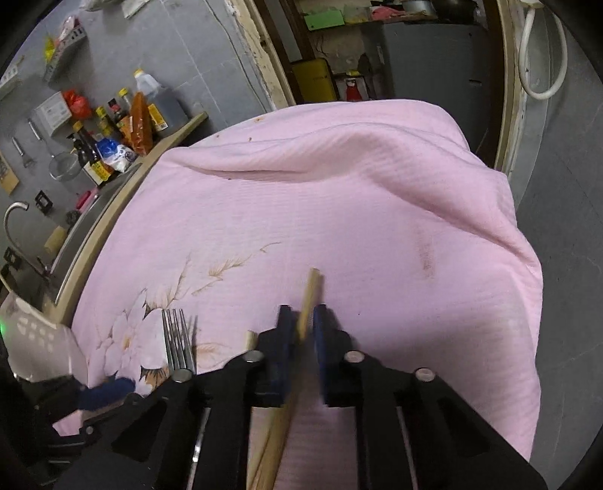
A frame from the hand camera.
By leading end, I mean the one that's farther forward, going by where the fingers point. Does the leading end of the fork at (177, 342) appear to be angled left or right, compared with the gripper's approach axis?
Left
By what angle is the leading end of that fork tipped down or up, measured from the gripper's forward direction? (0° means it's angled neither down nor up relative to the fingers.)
33 deg up
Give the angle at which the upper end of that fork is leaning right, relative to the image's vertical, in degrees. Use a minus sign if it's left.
-12
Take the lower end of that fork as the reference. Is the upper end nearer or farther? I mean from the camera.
Farther
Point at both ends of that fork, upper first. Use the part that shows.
(171, 308) and (185, 376)
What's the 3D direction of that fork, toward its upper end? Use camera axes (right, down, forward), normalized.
(-0.45, -0.64, 0.62)
